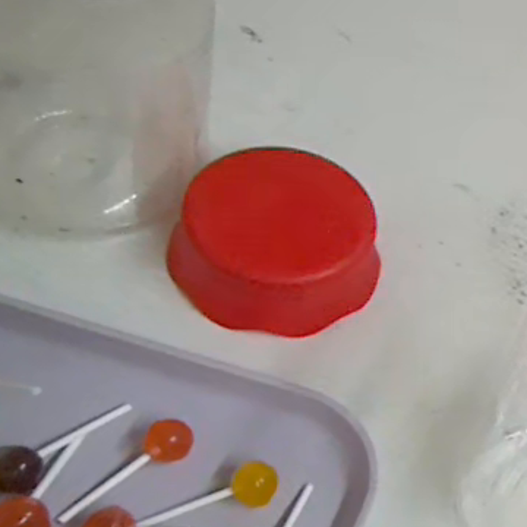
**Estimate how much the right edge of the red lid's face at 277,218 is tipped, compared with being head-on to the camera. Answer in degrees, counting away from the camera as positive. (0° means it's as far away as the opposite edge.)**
2

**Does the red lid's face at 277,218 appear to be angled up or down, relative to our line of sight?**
up

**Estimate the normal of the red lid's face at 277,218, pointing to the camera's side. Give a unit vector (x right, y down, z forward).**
[0.02, -0.56, -0.83]

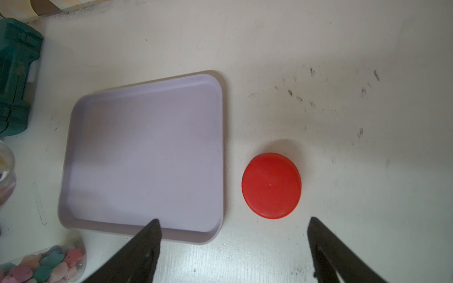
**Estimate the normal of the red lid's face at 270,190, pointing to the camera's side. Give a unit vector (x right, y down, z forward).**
[-0.25, -0.13, -0.96]

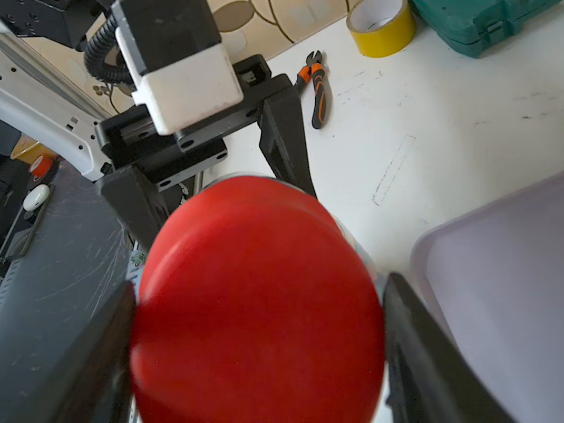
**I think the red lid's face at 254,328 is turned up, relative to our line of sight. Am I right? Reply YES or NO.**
NO

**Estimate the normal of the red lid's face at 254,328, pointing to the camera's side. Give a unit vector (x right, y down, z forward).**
[0.15, 0.22, -0.96]

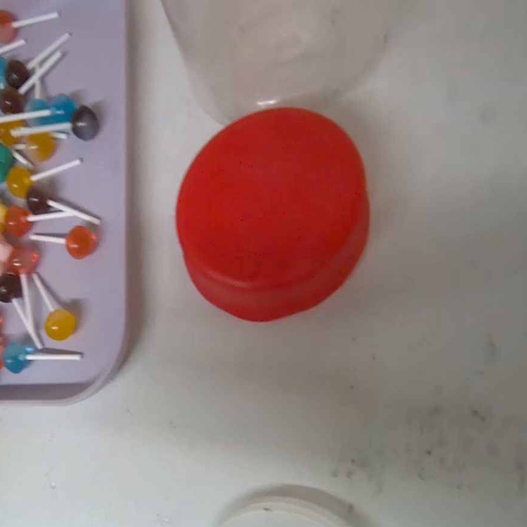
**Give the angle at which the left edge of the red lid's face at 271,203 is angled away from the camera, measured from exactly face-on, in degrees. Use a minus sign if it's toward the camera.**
4

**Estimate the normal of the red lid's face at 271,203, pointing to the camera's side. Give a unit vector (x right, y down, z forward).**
[-0.07, -0.26, -0.96]

